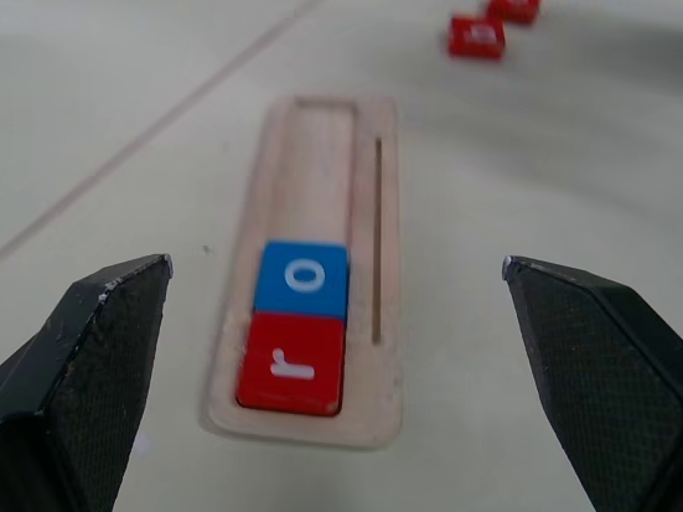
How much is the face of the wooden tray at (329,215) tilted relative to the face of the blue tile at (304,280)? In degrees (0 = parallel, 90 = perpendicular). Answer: 2 deg
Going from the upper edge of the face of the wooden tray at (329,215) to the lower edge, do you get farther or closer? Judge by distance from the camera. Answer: Closer
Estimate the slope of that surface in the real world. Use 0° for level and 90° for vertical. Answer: 1 deg
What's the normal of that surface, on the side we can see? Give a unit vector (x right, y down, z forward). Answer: [0.06, -0.63, -0.78]
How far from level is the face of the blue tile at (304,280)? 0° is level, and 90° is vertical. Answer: 3 deg
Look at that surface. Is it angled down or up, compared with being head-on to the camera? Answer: Up
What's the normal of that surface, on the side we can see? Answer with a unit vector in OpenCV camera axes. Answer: [0.06, -0.65, -0.76]
